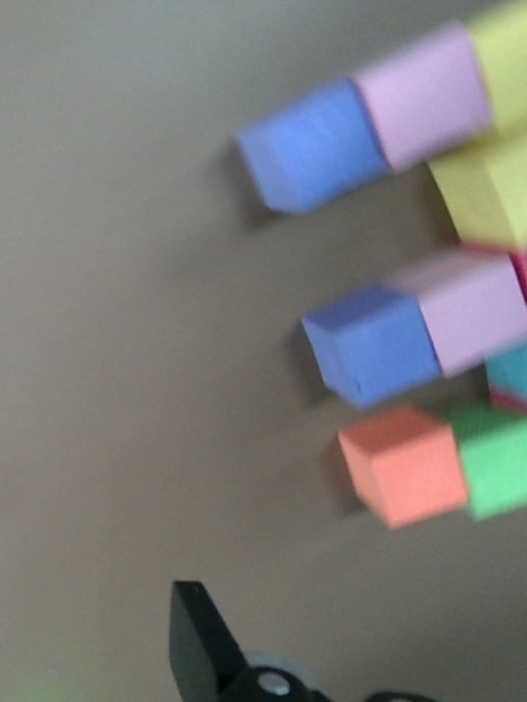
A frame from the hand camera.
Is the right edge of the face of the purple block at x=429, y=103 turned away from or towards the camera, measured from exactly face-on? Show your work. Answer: Normal (right, down, forward): (0.33, 0.28, -0.90)
Result: away from the camera
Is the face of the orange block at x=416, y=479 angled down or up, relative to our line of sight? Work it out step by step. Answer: Normal (right, down, forward): (0.30, 0.24, -0.92)
Result: down
